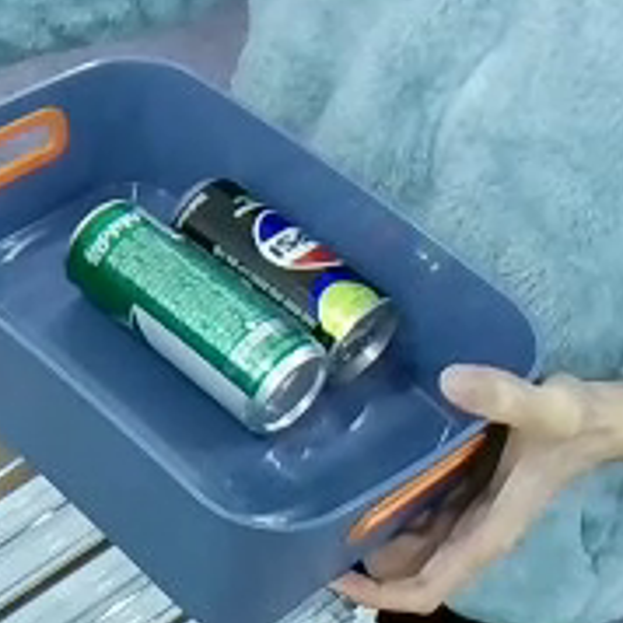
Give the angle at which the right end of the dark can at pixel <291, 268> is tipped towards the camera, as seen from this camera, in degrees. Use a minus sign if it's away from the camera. 24
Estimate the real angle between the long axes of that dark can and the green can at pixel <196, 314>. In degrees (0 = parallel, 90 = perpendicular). 1°
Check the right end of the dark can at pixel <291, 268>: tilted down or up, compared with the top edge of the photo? down
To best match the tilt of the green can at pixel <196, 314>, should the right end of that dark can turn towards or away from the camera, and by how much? 0°
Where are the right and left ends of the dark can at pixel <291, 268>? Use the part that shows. <388, 346> and <192, 193>
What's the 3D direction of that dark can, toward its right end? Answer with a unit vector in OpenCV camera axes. x=0.72, y=0.59, z=-0.37
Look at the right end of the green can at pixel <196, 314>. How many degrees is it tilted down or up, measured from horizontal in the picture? 38° down
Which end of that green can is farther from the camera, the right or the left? left
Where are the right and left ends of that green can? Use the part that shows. <311, 406> and <78, 225>
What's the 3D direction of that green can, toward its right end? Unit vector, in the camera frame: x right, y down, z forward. x=0.73, y=0.57, z=-0.37
